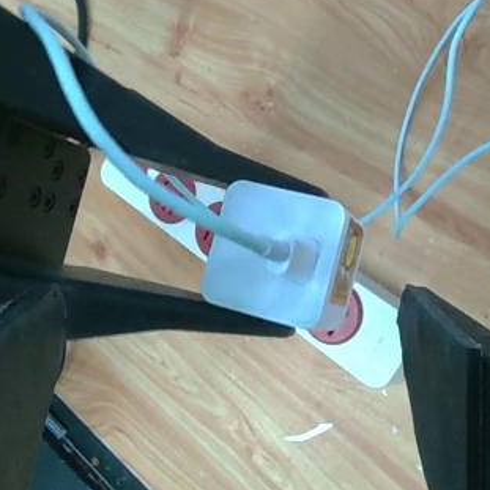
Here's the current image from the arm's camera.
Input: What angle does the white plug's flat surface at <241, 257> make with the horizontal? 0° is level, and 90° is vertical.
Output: 11 degrees.
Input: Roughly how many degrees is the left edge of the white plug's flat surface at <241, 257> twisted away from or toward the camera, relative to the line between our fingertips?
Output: Away from the camera by 18 degrees.
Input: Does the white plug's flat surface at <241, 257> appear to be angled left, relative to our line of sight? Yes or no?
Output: Yes.
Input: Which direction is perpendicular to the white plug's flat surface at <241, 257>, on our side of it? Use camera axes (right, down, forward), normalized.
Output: x=-0.34, y=-0.12, z=-0.93
